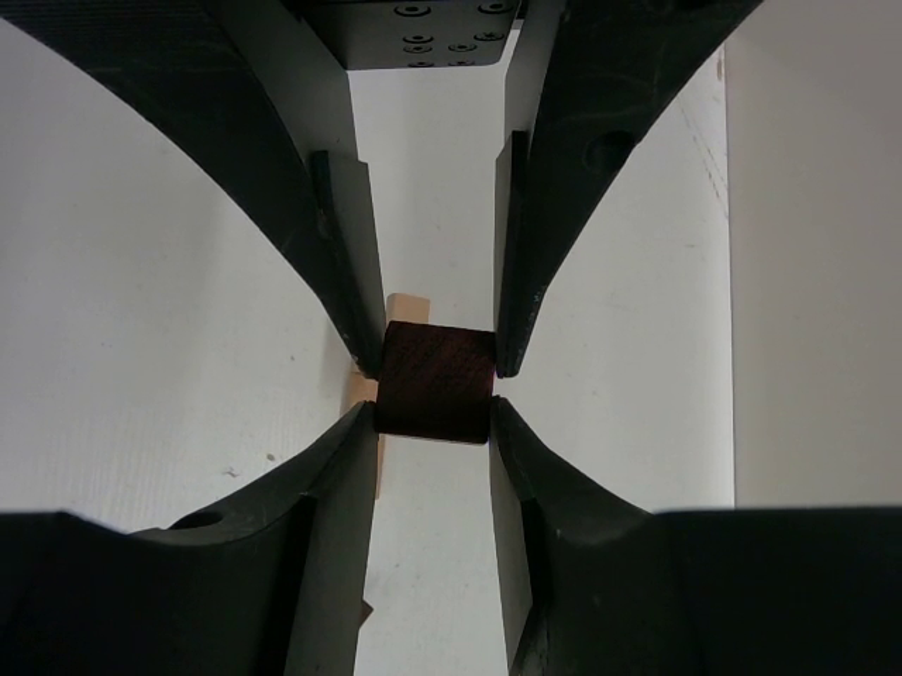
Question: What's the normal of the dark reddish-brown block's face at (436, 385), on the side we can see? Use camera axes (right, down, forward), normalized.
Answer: (0.03, -0.14, -0.99)

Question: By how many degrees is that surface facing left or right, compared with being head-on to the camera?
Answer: 0°

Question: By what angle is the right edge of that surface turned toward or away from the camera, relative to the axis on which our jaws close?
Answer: Away by 3°

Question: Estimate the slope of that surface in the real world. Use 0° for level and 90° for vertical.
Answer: 25°

